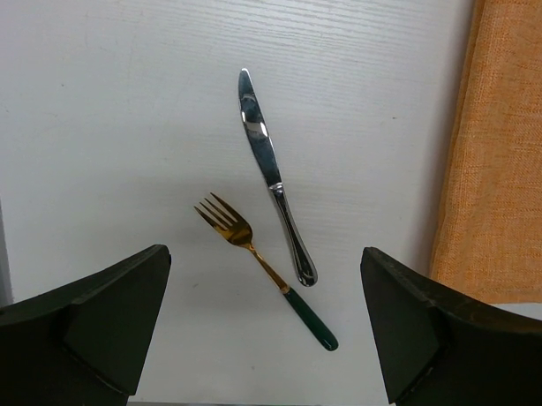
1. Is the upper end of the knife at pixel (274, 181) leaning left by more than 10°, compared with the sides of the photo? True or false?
true
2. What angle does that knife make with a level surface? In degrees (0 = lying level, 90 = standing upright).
0°
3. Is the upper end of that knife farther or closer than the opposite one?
closer
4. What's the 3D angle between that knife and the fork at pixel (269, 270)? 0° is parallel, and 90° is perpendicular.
18°
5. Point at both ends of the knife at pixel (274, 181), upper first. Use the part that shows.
(235, 71) and (310, 286)
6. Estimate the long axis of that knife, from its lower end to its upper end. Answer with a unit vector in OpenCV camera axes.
[-0.32, -0.90, -0.28]
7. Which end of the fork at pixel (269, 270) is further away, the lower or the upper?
the lower end
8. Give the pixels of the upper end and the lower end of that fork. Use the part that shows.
(207, 196) and (335, 348)
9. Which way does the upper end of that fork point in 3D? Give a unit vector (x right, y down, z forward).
[-0.60, -0.77, -0.22]
